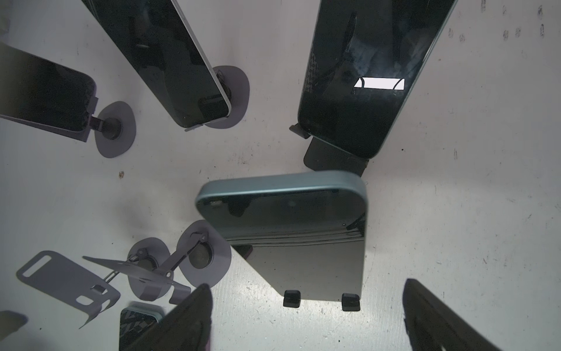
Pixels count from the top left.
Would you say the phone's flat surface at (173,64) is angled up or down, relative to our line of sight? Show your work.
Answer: Normal (right, down, forward): (-0.04, 0.64, -0.77)
Result: Down
